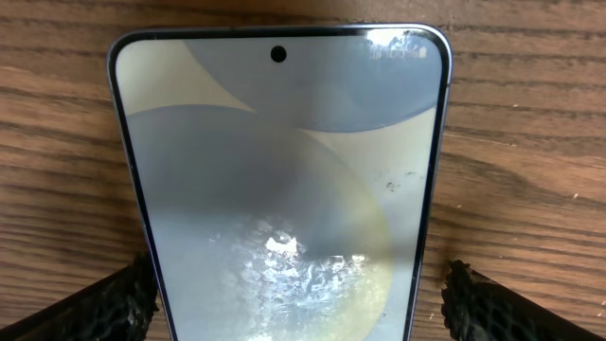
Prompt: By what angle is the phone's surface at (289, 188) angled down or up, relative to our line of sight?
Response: 25° down

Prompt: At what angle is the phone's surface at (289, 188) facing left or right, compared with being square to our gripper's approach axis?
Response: 1° right

